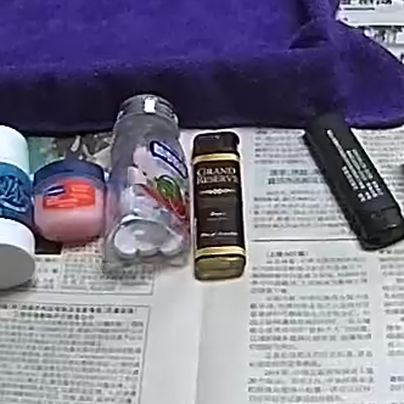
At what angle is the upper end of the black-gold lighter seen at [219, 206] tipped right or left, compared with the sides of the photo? 2° left.
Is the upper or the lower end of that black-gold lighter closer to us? Lower.
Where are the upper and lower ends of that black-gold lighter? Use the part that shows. [216, 132] and [222, 279]
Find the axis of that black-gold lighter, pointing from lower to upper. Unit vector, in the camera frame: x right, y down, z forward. x=-0.01, y=-0.79, z=0.61
